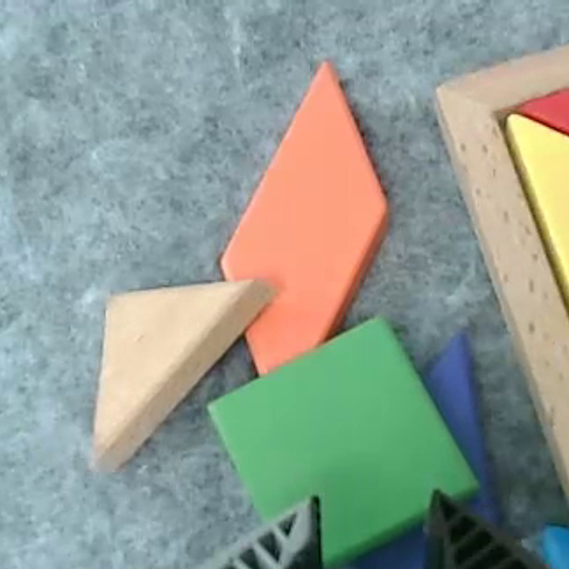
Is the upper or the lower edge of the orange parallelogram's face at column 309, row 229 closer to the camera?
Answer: the lower edge
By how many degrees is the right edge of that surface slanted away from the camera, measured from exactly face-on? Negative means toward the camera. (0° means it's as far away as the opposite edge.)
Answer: -13
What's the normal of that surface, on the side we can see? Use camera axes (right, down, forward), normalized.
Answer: x=-0.24, y=-0.38, z=-0.90
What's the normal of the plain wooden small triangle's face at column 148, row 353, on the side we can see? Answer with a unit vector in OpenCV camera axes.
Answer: x=-0.44, y=-0.40, z=-0.80
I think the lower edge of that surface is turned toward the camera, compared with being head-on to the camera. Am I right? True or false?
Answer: true
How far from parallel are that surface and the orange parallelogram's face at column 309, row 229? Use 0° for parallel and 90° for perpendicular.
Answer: 13 degrees
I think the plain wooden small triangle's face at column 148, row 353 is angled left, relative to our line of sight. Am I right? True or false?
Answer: true
